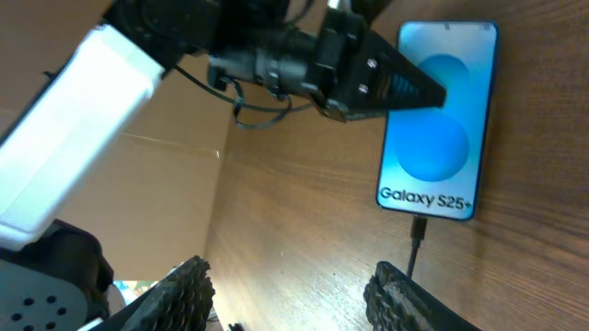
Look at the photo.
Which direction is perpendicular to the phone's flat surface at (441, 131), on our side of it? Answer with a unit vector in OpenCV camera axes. [-0.37, -0.06, -0.93]
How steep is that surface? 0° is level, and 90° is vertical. 39 degrees.
